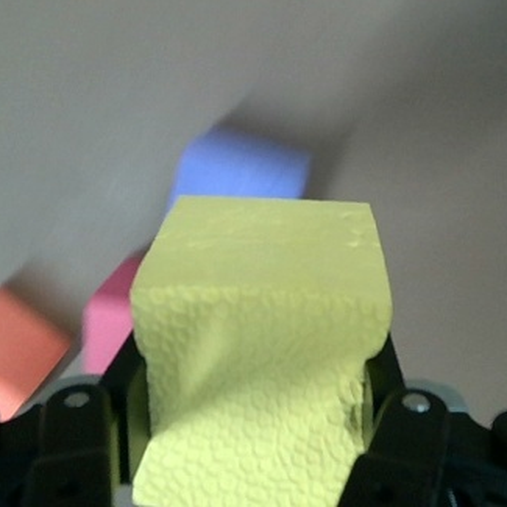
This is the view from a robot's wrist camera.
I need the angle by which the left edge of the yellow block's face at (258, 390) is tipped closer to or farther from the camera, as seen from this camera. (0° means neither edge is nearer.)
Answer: 4 degrees farther
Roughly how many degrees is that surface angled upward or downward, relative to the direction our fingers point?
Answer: 6 degrees down
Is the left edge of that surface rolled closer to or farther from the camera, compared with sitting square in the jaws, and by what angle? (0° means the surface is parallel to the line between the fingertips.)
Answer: 0 degrees
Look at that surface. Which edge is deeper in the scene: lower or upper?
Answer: Lower
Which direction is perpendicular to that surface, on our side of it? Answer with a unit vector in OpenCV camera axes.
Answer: (-0.07, 0.36, -0.93)
